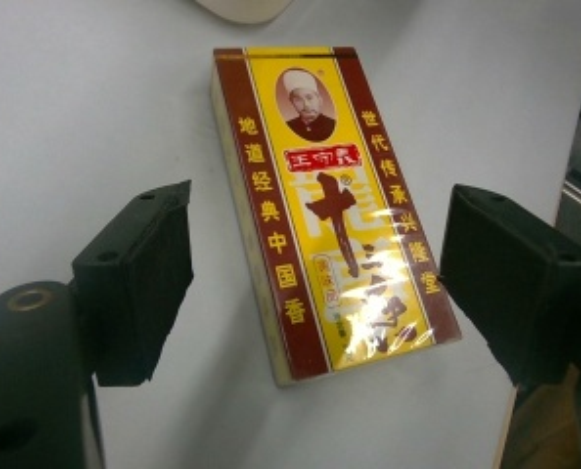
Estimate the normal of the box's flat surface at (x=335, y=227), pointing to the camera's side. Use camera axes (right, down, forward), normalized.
(0.24, -0.37, -0.90)
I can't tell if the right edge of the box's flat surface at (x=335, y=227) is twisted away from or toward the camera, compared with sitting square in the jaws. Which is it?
Away from the camera.
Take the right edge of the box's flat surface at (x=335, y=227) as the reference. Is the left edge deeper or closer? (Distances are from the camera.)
Closer.
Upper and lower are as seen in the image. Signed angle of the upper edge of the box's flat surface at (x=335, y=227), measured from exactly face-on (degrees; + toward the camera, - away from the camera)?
-24
